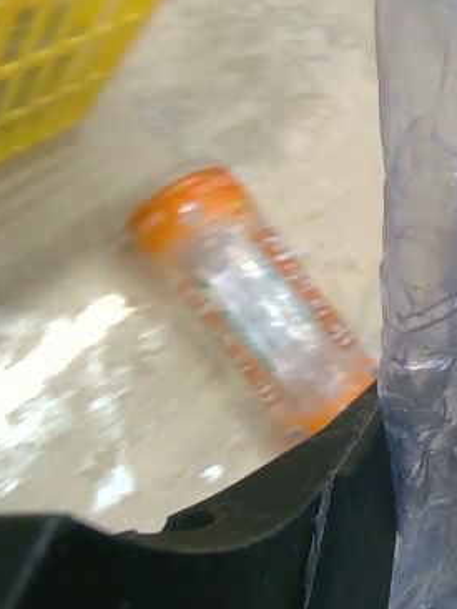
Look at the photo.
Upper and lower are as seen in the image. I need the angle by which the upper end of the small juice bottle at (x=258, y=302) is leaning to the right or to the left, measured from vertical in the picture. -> left by 40 degrees
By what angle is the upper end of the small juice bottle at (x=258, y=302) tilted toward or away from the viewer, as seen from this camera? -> away by 4 degrees
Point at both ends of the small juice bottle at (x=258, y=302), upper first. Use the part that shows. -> (x=163, y=187) and (x=347, y=408)
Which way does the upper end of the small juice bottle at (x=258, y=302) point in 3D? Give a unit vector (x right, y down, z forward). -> x=-0.61, y=-0.79, z=0.09
